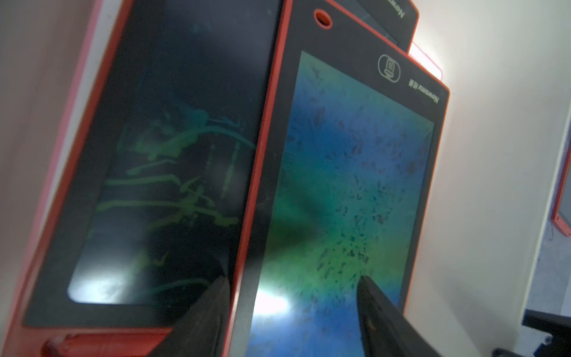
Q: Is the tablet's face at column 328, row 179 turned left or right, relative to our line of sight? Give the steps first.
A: Normal (right, down, forward): [0.38, 0.08, -0.92]
Result: right
